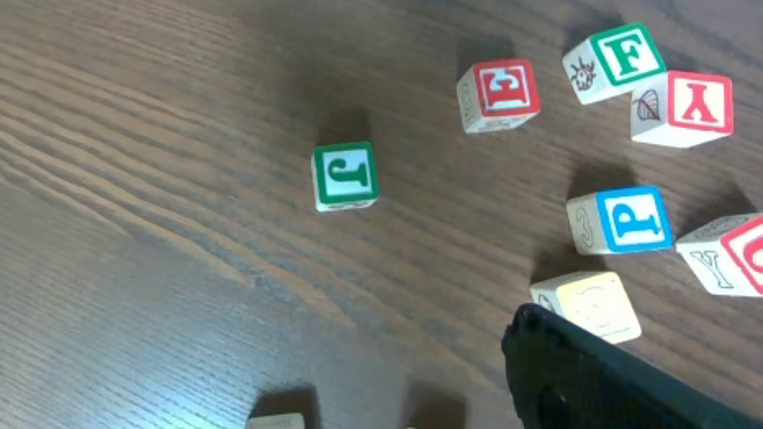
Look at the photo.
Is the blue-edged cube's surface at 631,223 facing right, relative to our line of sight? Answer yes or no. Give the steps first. Normal (right, down, forward): x=0.13, y=-0.12, z=-0.99
Result: Yes
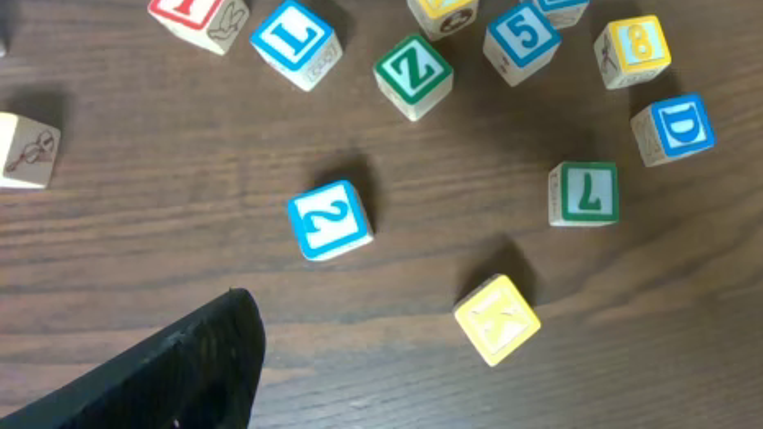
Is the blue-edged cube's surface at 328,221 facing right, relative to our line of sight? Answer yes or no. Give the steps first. Normal (right, down, forward): x=-0.10, y=-0.10, z=-0.99
Result: No
